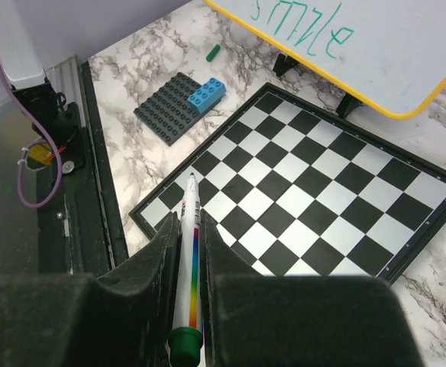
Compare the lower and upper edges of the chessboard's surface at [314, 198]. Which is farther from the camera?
The upper edge.
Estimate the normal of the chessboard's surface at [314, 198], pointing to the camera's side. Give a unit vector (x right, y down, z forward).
x=-0.25, y=-0.47, z=-0.84
